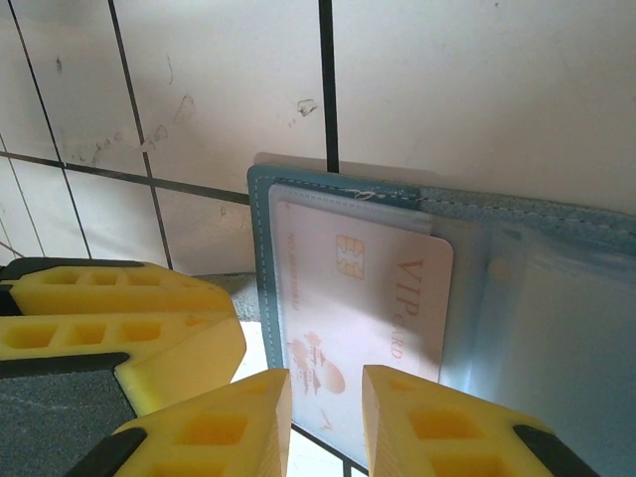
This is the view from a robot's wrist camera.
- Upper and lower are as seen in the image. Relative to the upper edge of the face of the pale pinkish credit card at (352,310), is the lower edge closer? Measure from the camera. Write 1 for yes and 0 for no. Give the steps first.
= Normal (right, down, forward): [-0.62, 0.32, -0.72]
Result: 0
